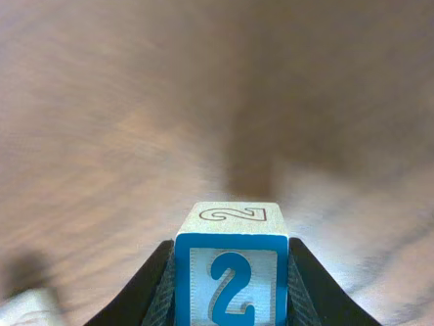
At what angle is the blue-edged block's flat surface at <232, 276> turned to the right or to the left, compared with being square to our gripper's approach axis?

to the left by 2 degrees

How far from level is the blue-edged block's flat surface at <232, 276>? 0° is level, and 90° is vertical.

11 degrees

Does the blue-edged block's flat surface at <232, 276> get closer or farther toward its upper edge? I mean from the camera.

closer

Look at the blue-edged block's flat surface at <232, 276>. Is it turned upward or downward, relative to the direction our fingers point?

upward

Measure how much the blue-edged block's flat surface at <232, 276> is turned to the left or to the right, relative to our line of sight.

to the left by 1 degree

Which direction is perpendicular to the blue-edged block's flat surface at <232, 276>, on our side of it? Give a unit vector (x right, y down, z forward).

x=-0.06, y=0.08, z=-0.99

